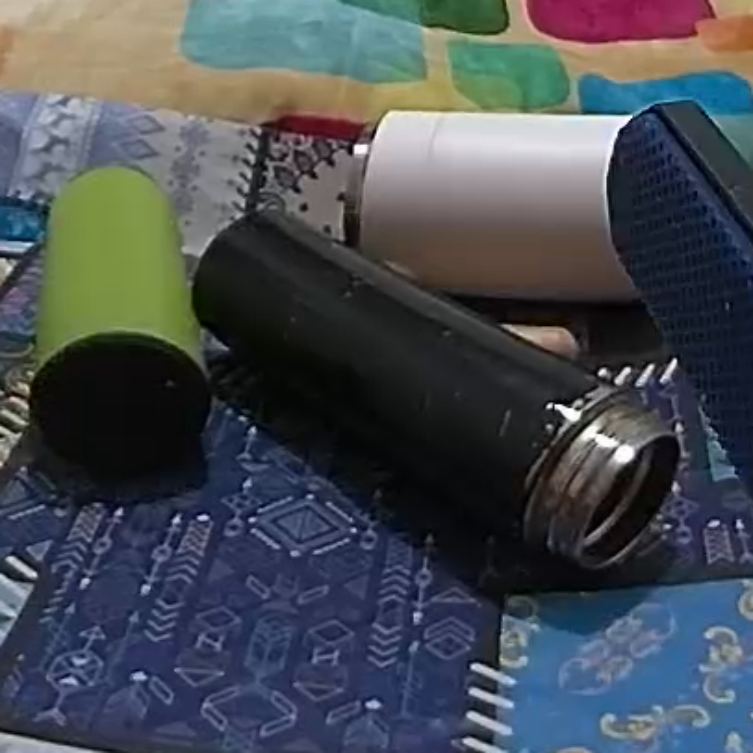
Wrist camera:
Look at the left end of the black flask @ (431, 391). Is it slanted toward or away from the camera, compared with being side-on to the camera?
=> Away from the camera
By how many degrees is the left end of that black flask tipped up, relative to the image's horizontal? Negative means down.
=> 35
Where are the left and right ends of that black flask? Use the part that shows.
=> (217, 236) and (649, 534)
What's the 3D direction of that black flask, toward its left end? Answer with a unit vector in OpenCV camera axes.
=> [-0.64, -0.49, 0.59]
